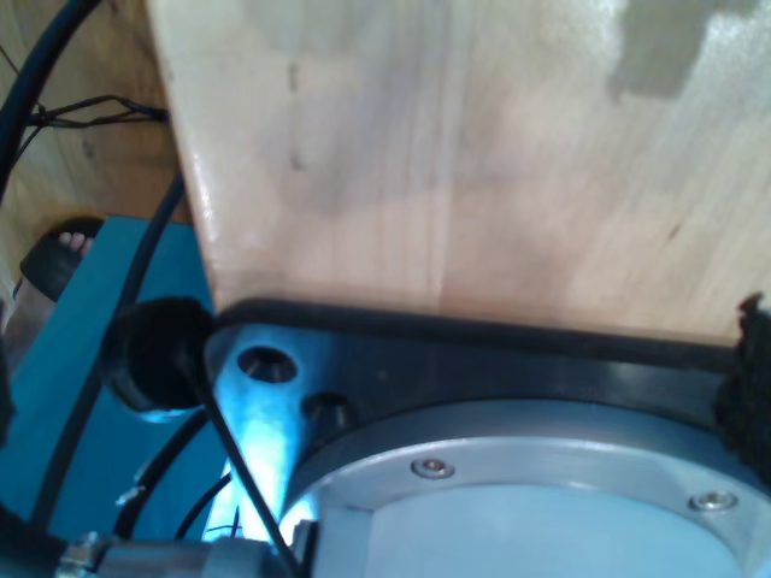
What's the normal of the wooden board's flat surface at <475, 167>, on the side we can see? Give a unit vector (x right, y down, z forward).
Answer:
(-0.12, 0.71, -0.70)
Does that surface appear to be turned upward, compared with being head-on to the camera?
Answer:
No
